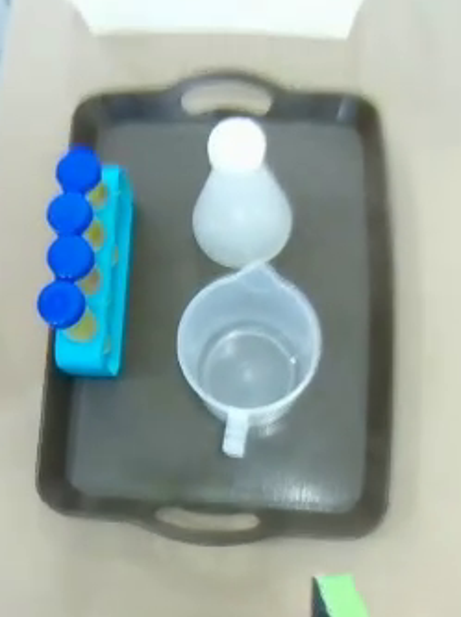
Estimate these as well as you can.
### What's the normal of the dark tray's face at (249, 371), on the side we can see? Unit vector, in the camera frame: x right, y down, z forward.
(-0.04, -0.28, -0.96)

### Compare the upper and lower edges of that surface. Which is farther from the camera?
upper

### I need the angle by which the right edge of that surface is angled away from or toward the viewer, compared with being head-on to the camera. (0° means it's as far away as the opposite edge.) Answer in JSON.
{"direction": "toward", "degrees": 1}

